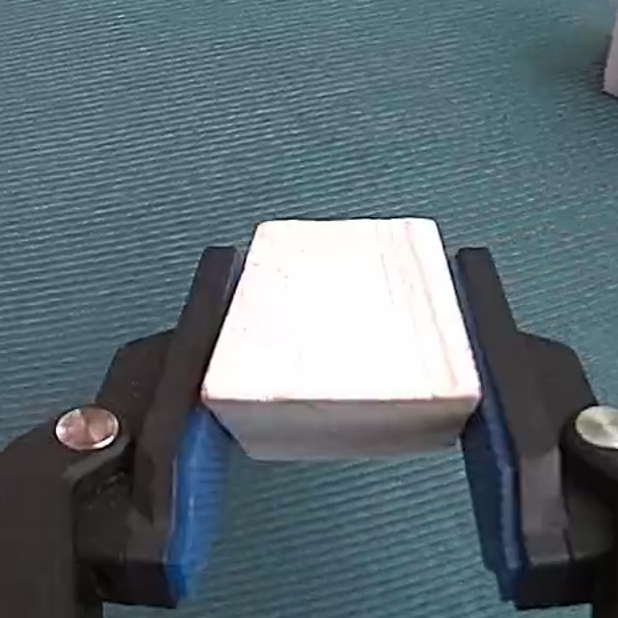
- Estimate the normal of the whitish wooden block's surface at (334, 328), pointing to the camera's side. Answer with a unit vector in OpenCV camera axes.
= [-0.02, -0.82, -0.58]
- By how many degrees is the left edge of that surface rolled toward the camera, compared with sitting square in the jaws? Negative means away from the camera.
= -1
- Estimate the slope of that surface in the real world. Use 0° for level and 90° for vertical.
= 27°
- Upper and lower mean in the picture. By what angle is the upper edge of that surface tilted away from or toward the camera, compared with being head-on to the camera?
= 53° away
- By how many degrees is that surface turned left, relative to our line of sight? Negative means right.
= 1
